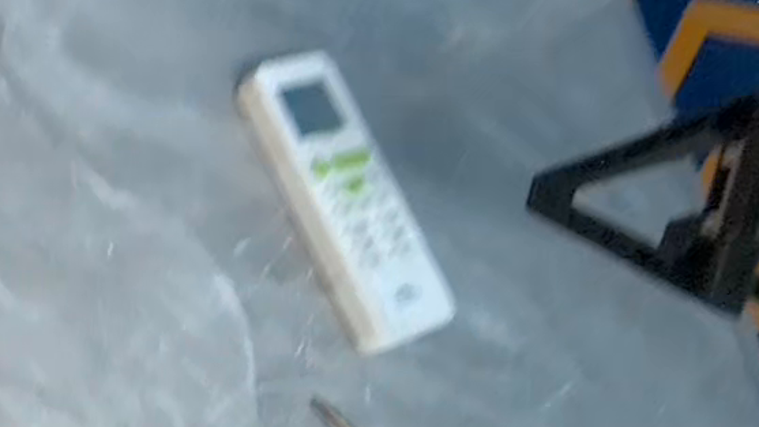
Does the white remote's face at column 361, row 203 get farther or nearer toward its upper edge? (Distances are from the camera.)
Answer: Farther.
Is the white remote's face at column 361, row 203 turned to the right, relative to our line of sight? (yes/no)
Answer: Yes.
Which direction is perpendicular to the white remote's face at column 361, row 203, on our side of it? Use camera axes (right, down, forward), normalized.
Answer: [0.70, -0.41, -0.58]
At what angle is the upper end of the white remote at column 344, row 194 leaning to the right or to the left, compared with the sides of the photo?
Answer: To the left by 25 degrees.
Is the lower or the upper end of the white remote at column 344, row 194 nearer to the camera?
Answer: The lower end.
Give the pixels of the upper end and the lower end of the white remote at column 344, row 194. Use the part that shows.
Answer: column 279, row 54 and column 411, row 339
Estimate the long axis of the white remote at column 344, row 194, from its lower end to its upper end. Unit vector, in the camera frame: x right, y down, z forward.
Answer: [-0.41, -0.90, 0.16]
